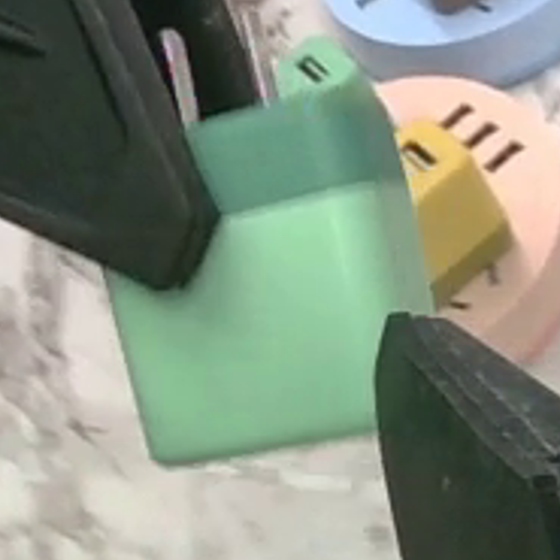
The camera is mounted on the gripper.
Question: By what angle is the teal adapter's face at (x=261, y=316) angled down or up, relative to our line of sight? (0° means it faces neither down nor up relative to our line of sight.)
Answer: 6° down

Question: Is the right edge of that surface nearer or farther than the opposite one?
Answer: Nearer

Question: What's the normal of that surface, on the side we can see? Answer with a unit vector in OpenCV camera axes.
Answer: (-0.29, 0.08, -0.95)

